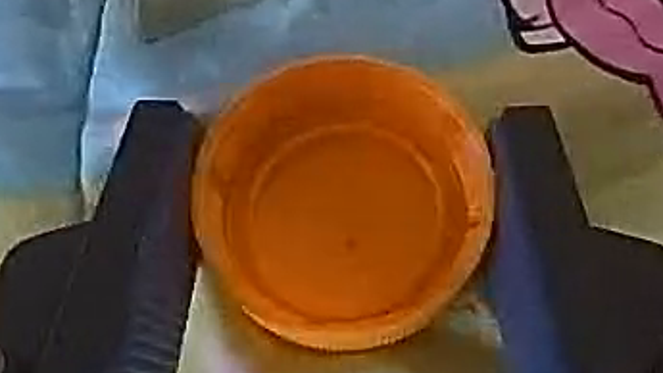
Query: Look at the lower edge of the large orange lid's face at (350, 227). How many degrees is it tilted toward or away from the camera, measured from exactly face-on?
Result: 12° toward the camera
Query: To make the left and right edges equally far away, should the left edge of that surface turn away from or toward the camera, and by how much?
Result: Turn it 1° away from the camera
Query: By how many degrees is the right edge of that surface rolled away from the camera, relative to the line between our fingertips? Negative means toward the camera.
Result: 0
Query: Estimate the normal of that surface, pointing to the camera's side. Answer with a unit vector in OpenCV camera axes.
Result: [0.00, -0.24, -0.97]
